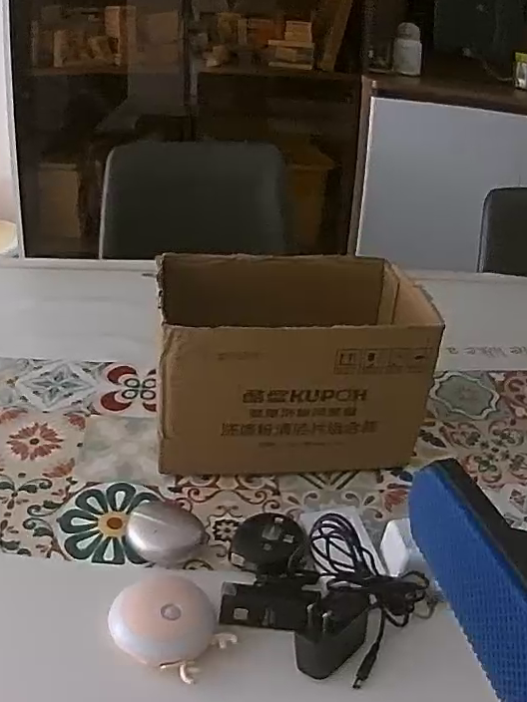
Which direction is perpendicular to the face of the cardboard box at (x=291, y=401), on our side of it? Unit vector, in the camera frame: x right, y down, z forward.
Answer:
(0.13, 0.53, -0.84)
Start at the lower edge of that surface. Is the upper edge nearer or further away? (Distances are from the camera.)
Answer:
Nearer
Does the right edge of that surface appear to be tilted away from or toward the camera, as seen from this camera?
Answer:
Away from the camera
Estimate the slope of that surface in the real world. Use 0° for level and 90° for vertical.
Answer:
90°
